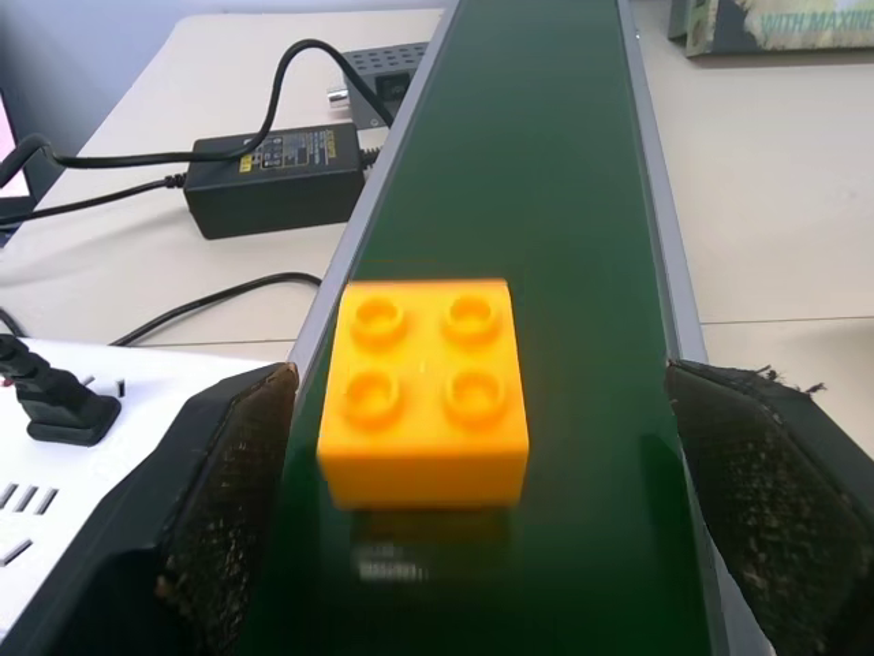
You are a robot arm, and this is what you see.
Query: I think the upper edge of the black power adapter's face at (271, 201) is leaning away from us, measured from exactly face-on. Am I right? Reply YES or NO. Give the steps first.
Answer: Normal (right, down, forward): [0.15, 0.69, -0.71]
Result: NO
